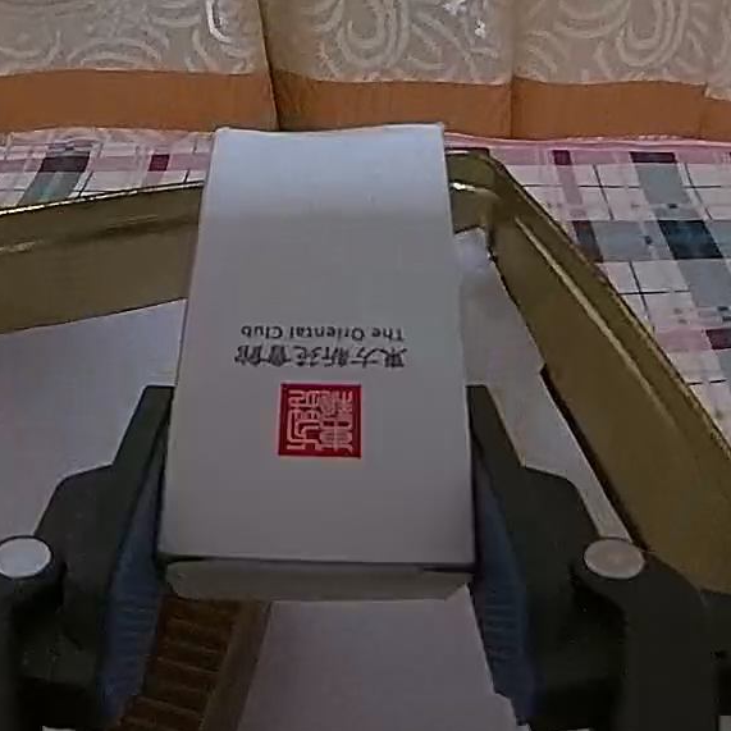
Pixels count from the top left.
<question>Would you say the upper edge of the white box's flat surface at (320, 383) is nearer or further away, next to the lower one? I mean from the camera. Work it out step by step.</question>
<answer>Normal (right, down, forward): x=0.04, y=-0.46, z=-0.88
Result: further away</answer>
